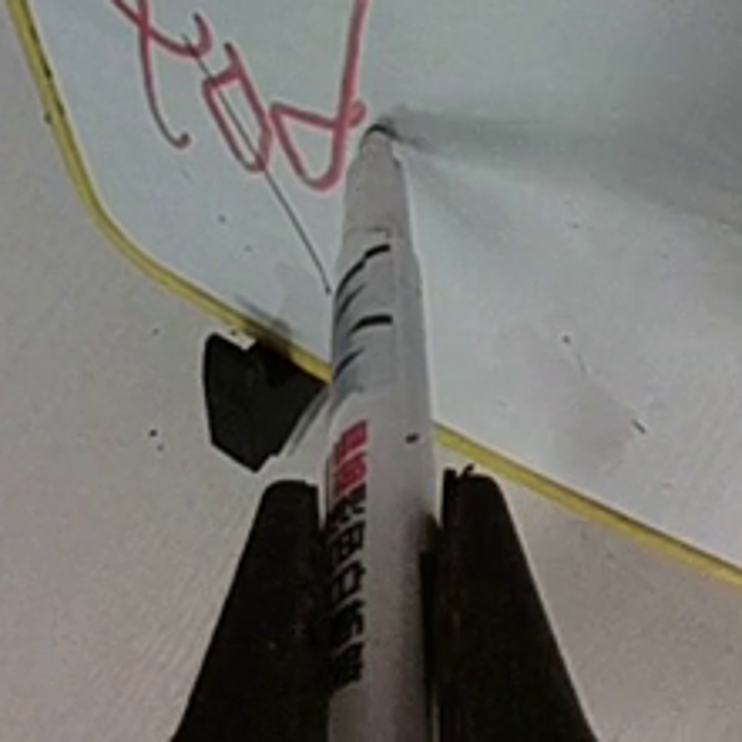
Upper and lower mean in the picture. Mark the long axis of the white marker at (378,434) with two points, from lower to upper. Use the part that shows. (377,740) and (379,129)
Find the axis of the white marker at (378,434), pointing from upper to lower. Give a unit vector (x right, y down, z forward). [-0.01, 0.61, -0.80]
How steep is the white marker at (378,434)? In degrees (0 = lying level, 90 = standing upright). 41 degrees.
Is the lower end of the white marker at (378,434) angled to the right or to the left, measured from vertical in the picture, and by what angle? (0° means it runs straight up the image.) 0 degrees.
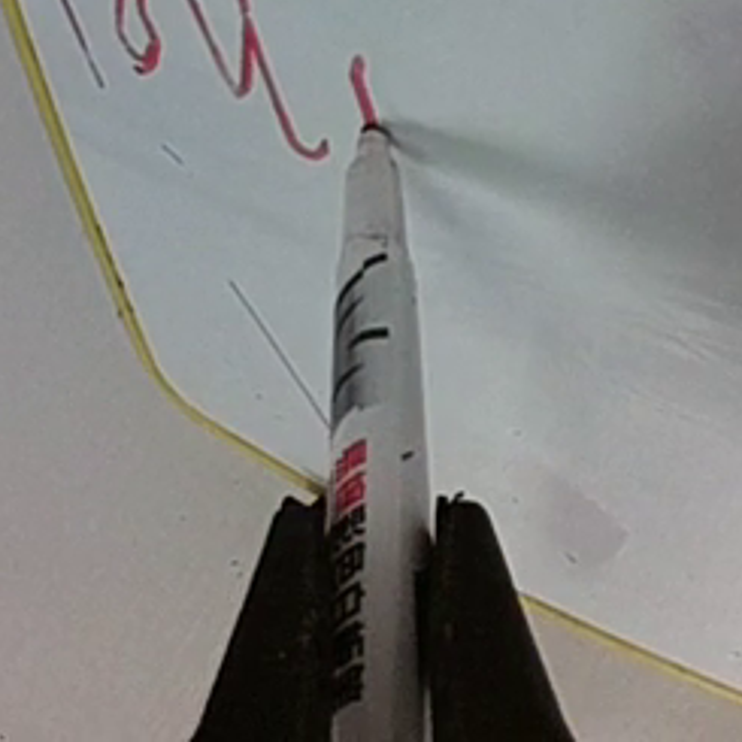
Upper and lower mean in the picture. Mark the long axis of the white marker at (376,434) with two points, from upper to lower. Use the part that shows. (378,128) and (375,740)
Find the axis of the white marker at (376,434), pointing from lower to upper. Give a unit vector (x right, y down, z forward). [0.01, -0.68, 0.73]
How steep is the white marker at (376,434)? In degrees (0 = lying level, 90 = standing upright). 31 degrees.
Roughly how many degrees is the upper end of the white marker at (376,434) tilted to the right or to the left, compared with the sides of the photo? 0 degrees.
